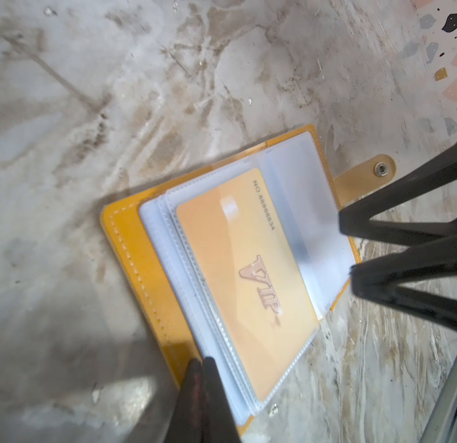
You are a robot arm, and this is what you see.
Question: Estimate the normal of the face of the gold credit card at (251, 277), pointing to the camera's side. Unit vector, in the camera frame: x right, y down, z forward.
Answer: (0.65, -0.18, -0.74)

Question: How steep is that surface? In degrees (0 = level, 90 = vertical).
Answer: 1°

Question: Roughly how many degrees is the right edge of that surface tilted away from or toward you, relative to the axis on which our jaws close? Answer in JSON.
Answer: {"direction": "away", "degrees": 33}

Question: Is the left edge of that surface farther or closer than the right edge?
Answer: closer

